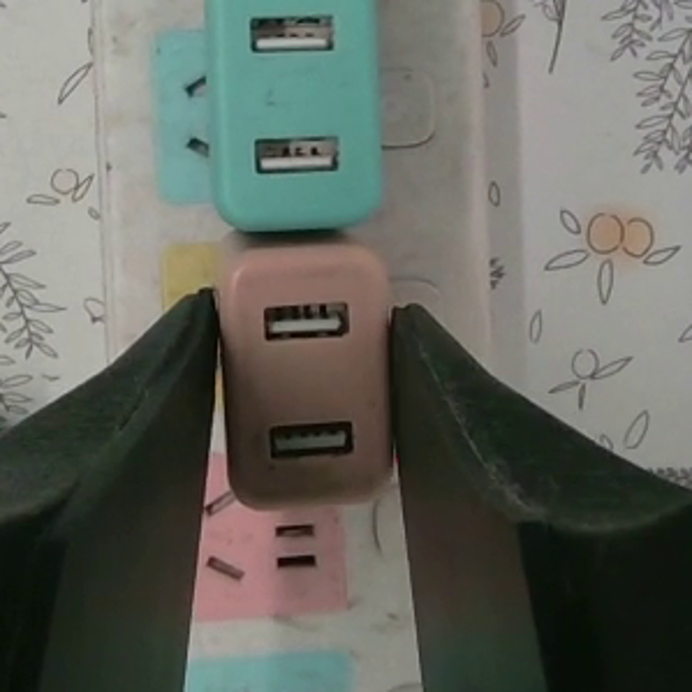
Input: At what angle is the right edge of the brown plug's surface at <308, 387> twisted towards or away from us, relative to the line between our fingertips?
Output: 4° away from us
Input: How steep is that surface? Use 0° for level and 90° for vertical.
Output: 2°
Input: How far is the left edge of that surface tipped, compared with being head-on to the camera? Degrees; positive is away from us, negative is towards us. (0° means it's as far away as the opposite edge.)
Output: -3
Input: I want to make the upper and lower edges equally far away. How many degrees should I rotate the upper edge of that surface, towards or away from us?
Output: turn it 14° away from us
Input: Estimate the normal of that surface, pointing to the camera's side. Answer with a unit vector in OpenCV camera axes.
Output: (0.10, 0.20, -0.98)
